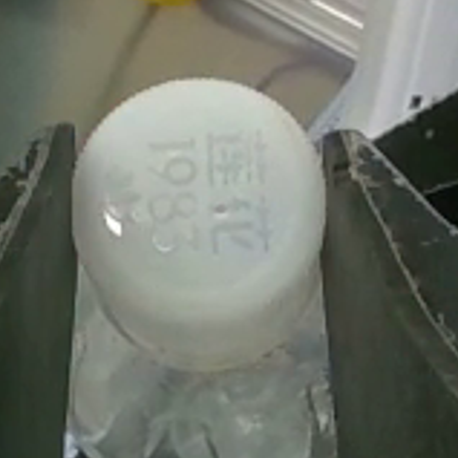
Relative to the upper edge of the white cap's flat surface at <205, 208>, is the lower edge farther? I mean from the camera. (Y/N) N
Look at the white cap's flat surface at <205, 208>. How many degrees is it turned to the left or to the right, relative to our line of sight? 0 degrees.
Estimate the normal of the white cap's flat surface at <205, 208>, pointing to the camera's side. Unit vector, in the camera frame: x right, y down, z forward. [0.02, -0.18, -0.98]
